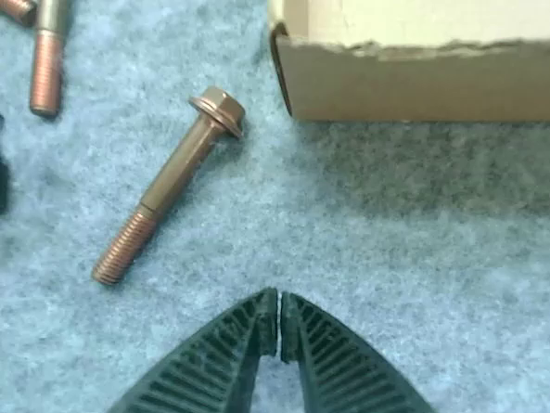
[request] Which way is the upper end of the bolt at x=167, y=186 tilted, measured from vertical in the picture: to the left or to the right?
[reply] right
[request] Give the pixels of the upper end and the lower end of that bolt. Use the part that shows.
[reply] x=229, y=95 and x=101, y=283
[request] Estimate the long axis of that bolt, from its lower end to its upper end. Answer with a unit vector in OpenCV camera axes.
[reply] x=0.57, y=-0.82, z=-0.04
